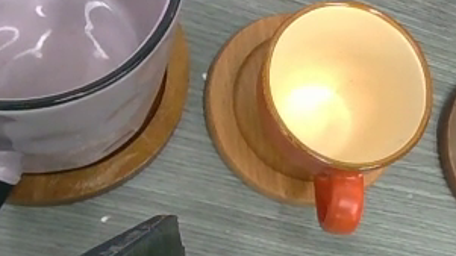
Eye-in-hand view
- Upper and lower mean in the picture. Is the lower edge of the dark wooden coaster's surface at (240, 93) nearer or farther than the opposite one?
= Nearer
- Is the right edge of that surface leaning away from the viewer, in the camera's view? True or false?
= True
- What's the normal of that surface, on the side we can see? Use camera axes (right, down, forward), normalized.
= x=0.20, y=-0.30, z=-0.93
